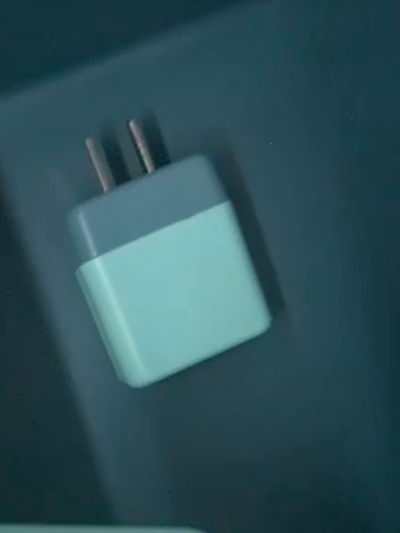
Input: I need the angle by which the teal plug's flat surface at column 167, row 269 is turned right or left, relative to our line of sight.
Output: right by 11 degrees
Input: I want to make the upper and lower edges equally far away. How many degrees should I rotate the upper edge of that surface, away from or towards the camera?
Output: turn it towards the camera by 6 degrees
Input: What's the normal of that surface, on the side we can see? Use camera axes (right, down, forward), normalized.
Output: [0.24, -0.11, -0.97]
